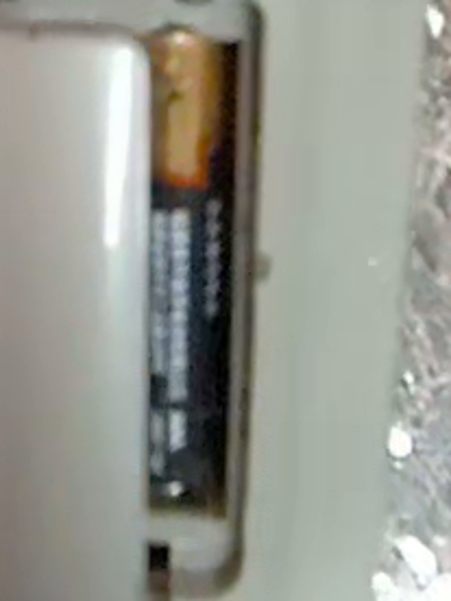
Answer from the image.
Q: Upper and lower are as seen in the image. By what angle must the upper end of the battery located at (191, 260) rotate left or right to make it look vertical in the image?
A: Turn it left by 1°.
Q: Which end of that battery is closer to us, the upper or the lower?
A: The upper end.
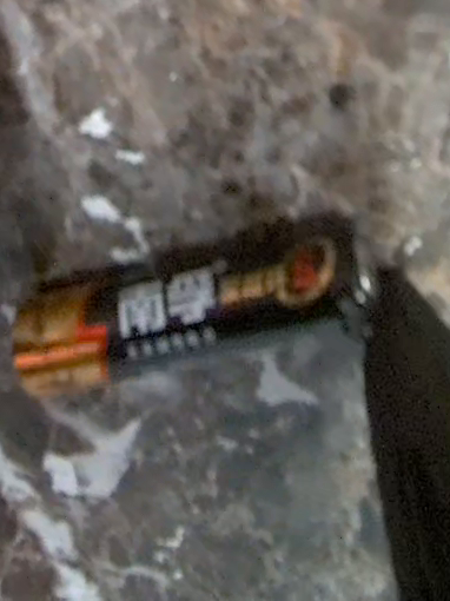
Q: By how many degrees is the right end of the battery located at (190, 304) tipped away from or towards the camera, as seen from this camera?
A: Towards the camera by 19°.
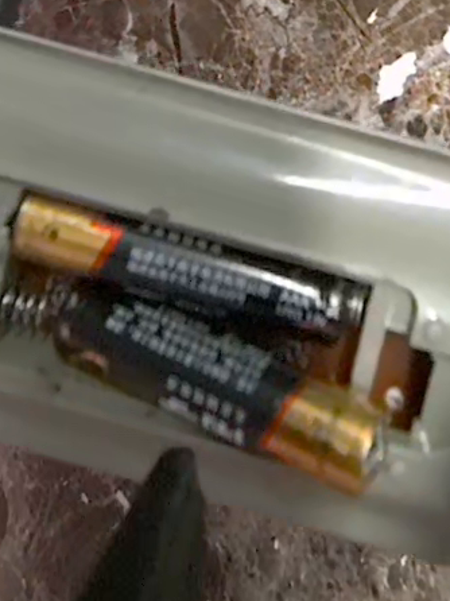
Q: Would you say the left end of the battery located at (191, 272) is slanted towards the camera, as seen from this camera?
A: Nope.
